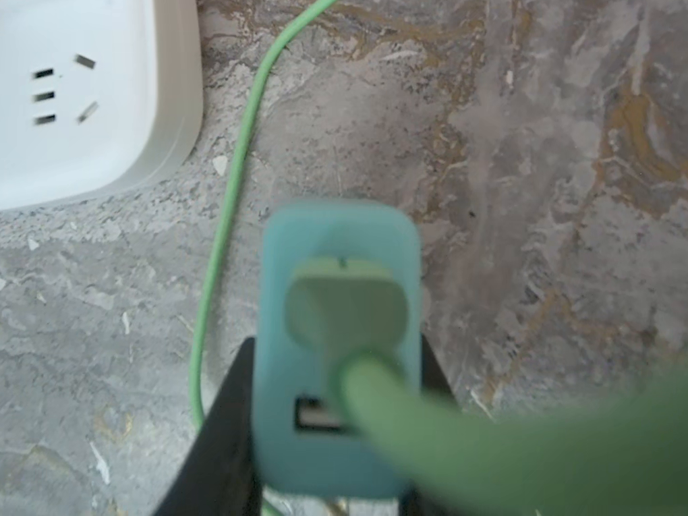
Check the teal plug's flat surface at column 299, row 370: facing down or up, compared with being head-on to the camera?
down

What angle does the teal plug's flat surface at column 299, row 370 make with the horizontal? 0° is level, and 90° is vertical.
10°

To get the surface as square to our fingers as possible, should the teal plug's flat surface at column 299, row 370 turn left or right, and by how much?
turn it right by 5°

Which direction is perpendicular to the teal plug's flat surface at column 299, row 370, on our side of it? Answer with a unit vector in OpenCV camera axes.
[-0.01, 0.14, -0.99]

